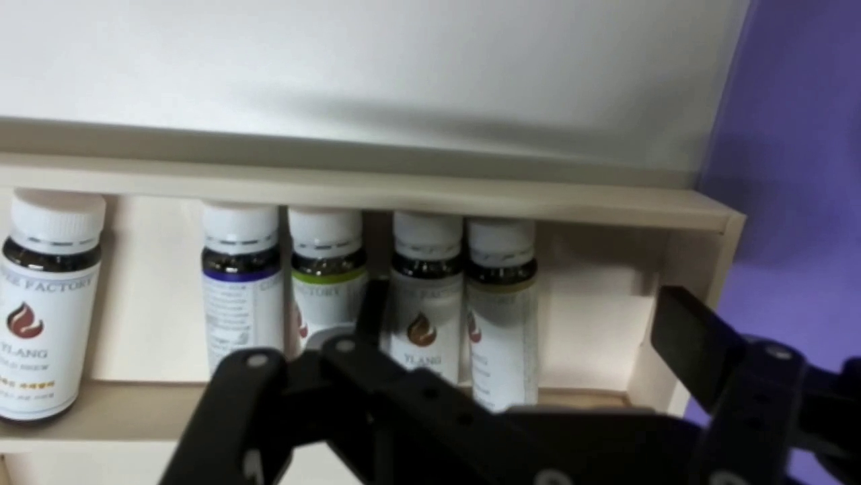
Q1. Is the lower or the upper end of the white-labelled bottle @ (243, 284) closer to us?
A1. upper

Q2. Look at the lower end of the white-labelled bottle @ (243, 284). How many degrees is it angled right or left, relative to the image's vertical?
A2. right by 2 degrees

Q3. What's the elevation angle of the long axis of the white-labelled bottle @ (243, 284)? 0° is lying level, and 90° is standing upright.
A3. 3 degrees

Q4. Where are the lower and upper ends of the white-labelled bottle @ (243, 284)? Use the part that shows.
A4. (246, 368) and (241, 201)

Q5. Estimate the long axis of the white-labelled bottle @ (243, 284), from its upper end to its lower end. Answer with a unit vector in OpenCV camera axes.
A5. x=-0.09, y=0.95, z=0.31

